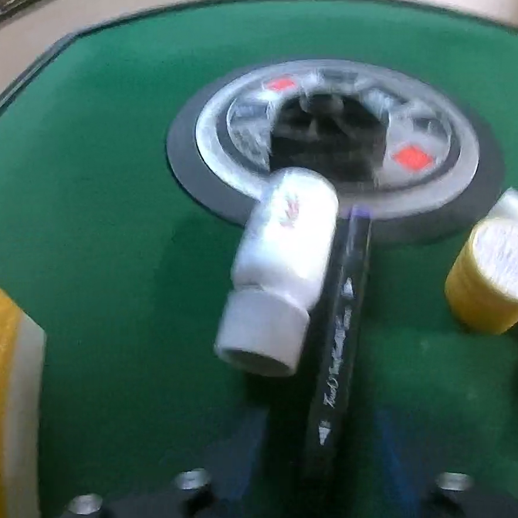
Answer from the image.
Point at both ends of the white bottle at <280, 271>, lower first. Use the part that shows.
<256, 374> and <307, 169>

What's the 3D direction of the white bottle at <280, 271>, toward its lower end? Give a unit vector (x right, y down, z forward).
x=-0.24, y=0.86, z=-0.44

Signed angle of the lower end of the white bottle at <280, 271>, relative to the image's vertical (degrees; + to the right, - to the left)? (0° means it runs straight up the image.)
-14

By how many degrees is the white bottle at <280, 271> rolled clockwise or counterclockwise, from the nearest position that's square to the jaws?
Clockwise by 12 degrees.

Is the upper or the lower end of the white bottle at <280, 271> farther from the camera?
The upper end.

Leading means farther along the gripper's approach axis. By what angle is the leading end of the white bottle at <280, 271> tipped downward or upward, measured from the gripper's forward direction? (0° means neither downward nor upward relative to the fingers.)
Upward by 55 degrees.

